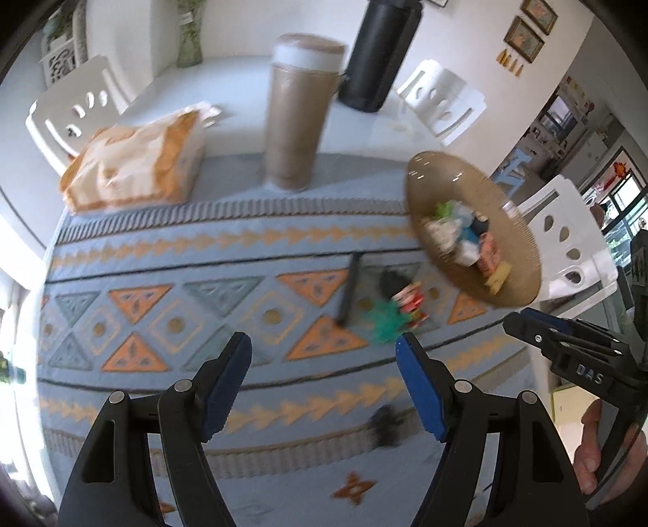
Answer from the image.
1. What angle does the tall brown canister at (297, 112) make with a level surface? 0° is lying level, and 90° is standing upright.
89 degrees
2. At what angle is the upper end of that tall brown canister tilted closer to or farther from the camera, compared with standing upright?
closer by 1 degree
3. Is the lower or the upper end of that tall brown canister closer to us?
upper
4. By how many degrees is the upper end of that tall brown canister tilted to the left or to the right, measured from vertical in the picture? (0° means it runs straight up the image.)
right by 10 degrees
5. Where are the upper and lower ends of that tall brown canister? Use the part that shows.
(313, 35) and (285, 191)
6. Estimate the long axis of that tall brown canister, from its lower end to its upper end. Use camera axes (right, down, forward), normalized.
[0.21, -0.48, -0.85]
